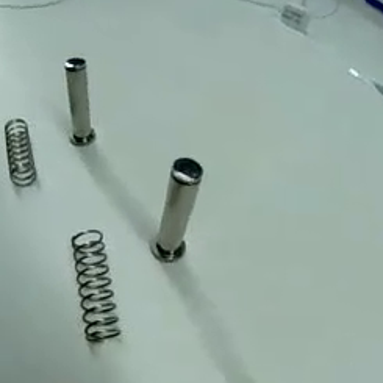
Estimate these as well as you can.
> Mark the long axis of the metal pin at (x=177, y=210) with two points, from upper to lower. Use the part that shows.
(x=189, y=158) and (x=165, y=261)
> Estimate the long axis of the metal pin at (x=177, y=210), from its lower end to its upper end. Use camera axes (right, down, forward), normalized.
(0.17, -0.64, -0.75)
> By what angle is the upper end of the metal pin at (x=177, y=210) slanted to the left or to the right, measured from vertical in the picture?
To the right by 13°
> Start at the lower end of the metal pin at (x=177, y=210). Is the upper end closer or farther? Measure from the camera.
Closer
